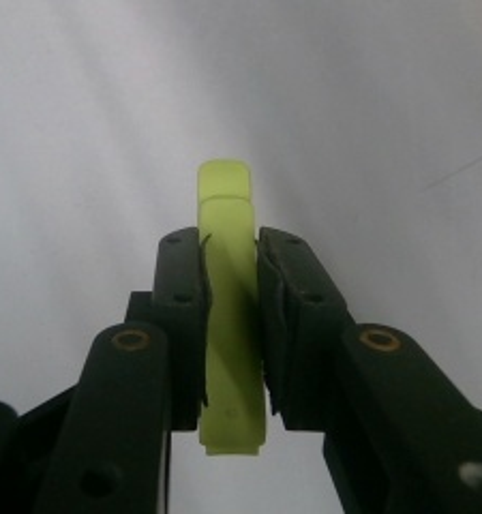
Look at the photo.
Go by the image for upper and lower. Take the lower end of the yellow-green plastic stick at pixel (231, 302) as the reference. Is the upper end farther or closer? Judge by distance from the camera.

farther

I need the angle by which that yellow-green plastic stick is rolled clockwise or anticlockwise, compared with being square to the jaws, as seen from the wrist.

anticlockwise by 2 deg

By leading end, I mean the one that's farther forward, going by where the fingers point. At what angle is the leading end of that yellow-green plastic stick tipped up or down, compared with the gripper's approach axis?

up by 52 deg

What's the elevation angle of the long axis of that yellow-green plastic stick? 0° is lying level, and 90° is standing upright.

15 deg

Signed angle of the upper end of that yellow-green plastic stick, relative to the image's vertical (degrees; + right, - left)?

-3

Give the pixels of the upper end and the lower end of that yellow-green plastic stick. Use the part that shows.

(224, 160) and (239, 453)

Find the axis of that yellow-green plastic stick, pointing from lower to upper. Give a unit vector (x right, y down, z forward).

(-0.06, -0.94, 0.33)

